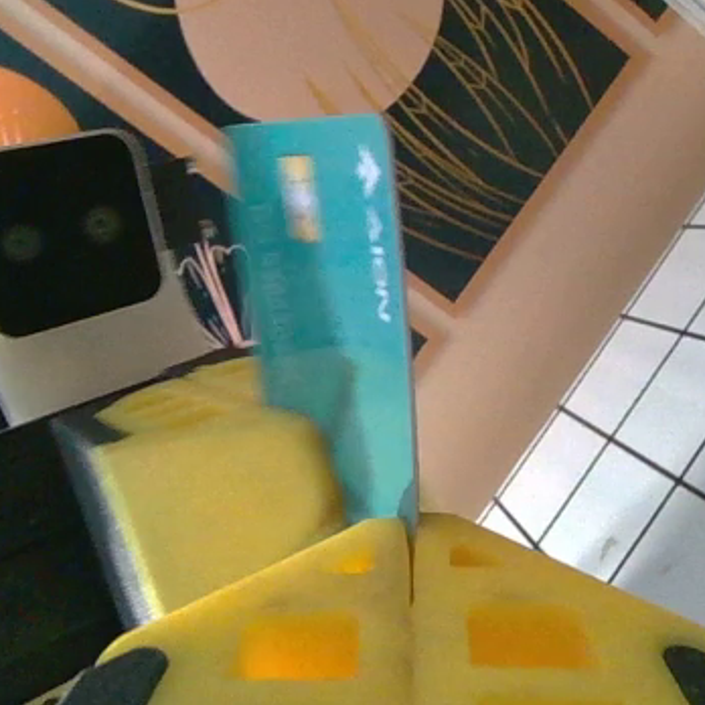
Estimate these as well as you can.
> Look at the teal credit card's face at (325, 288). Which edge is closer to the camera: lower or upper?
the upper edge
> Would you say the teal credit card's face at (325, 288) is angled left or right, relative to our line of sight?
left
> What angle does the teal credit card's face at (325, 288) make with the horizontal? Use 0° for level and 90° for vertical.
57°
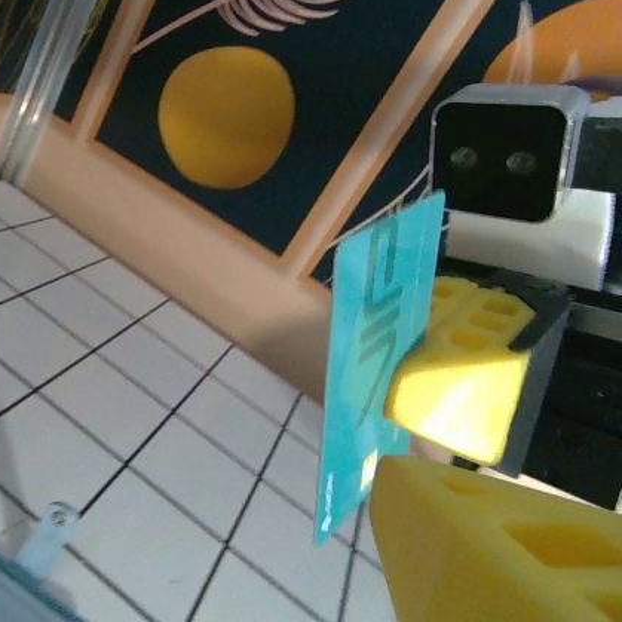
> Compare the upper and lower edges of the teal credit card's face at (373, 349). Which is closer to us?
the upper edge
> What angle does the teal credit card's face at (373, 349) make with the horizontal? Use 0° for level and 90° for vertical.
66°
